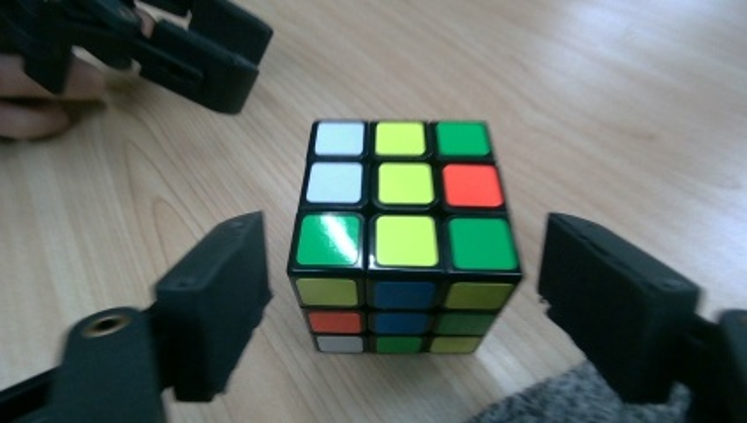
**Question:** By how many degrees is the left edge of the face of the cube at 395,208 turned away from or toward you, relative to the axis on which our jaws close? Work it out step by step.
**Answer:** Normal (right, down, forward): x=0.00, y=-0.60, z=-0.80
Line between the fingertips: x=1.00, y=0.01, z=0.01
Result: 0 degrees.

